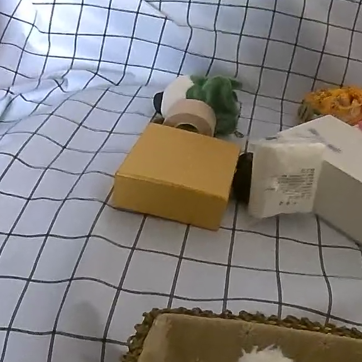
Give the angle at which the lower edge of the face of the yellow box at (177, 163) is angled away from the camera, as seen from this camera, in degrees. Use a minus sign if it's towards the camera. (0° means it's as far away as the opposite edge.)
-54
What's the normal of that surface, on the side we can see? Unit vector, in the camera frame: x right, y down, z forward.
[0.15, -0.78, -0.61]
